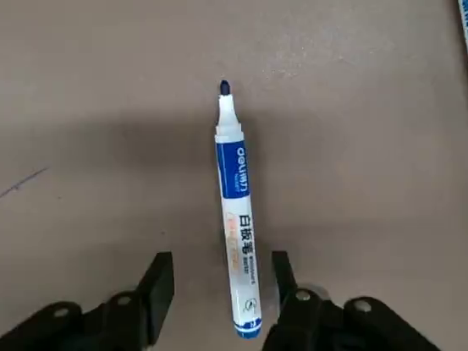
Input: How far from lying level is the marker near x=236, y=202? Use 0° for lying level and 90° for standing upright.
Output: 0 degrees.
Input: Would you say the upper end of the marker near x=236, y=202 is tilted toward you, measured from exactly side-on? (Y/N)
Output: Y
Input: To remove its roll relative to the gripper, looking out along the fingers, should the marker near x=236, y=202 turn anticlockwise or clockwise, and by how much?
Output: Turn it clockwise by 5 degrees.
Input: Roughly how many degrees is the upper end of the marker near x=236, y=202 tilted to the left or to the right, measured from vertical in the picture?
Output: To the left by 6 degrees.
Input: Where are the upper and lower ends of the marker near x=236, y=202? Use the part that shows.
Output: x=224, y=80 and x=249, y=338
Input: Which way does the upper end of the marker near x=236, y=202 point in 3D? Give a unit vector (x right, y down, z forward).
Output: x=-0.09, y=-0.97, z=-0.22
